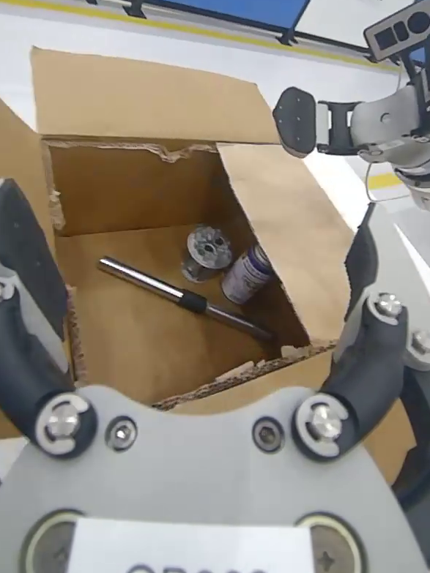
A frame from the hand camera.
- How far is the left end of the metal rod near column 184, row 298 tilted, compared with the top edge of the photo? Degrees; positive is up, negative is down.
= 24
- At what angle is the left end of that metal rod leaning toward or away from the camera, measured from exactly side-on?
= 10° toward the camera
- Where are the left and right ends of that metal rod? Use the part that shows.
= column 99, row 260 and column 274, row 337
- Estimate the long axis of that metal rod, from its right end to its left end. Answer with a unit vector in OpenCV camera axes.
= [-0.90, -0.38, -0.22]
